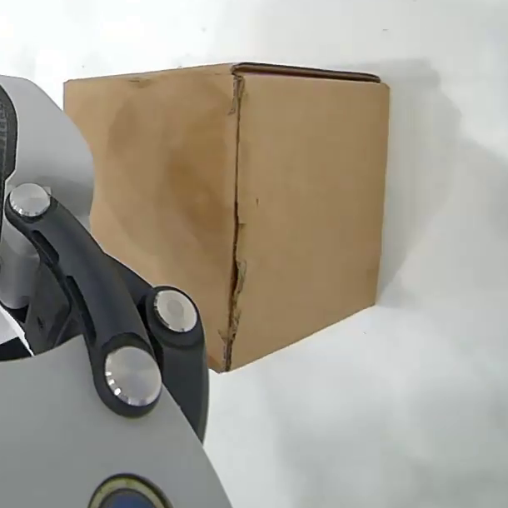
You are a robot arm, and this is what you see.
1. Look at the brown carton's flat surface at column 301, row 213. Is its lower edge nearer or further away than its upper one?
Further away.
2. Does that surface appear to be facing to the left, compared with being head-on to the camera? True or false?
False.
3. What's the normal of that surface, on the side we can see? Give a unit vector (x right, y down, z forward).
x=0.80, y=0.27, z=-0.54
